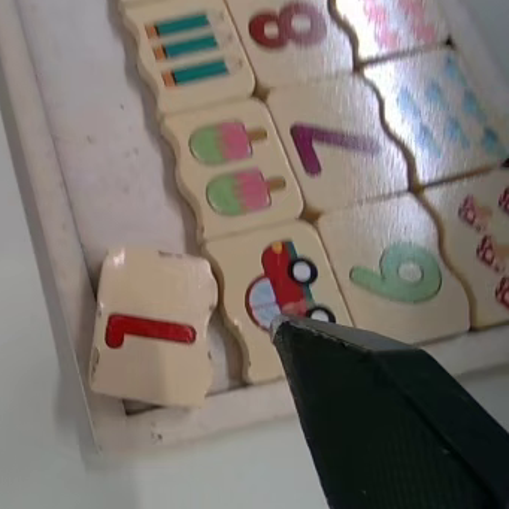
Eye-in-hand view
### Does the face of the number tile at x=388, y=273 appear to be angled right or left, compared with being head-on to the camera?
right

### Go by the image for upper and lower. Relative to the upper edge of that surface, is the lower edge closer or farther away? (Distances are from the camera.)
closer

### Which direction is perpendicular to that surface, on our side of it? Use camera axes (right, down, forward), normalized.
x=0.33, y=-0.30, z=-0.90

